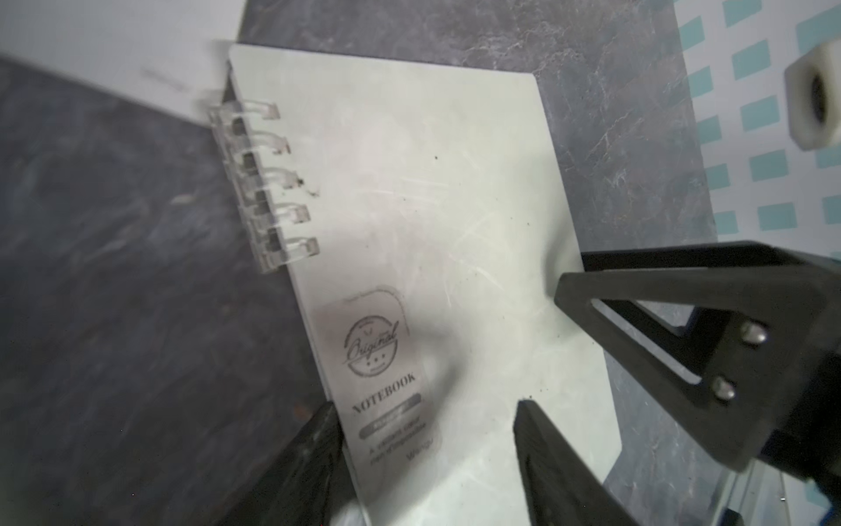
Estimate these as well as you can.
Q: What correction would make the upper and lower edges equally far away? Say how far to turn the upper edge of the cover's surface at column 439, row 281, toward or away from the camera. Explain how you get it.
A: Normal (right, down, forward): (0.53, -0.05, -0.85)
Result: 0 degrees
